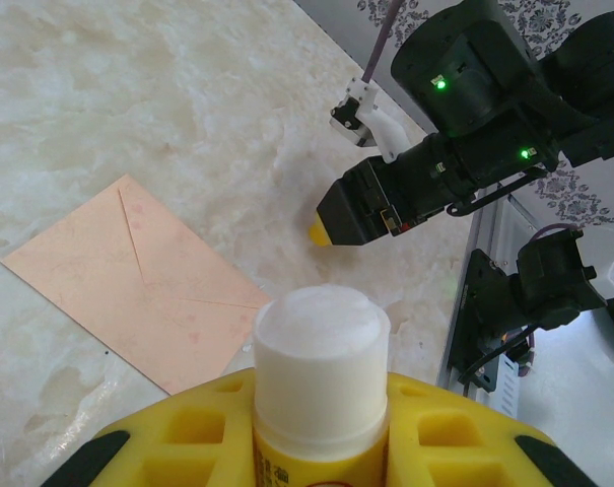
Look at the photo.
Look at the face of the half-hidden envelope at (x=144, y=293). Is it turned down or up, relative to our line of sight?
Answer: Up.
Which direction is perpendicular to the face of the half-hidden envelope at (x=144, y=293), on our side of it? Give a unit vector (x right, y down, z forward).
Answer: x=0.52, y=-0.43, z=-0.74
